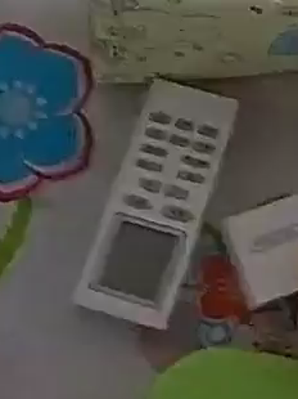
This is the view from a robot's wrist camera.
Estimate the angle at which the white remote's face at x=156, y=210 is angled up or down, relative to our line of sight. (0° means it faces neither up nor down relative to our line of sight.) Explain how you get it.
Normal (right, down, forward): x=0.03, y=-0.25, z=-0.97
Result: 14° up

